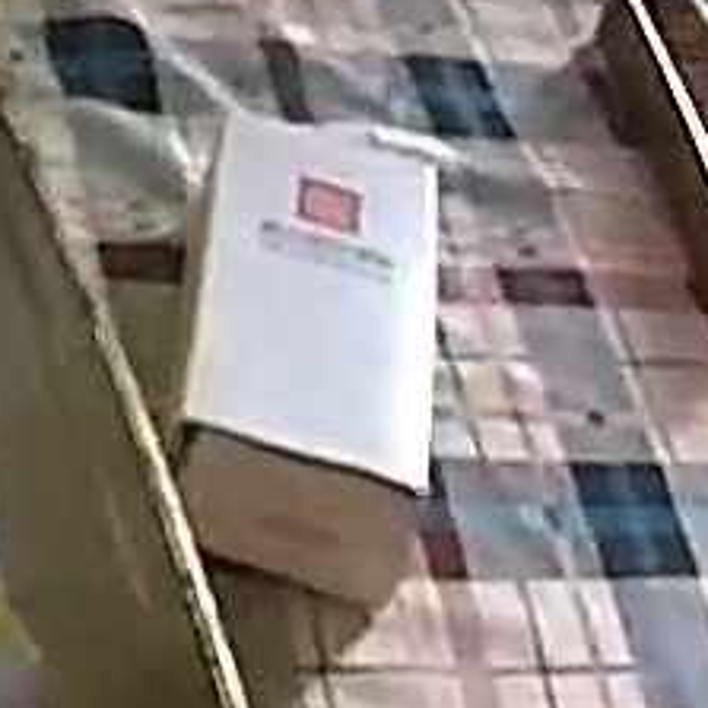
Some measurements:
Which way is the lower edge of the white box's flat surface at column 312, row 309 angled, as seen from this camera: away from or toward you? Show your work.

Normal (right, down, forward): [0.34, -0.69, -0.64]
Result: Toward me.

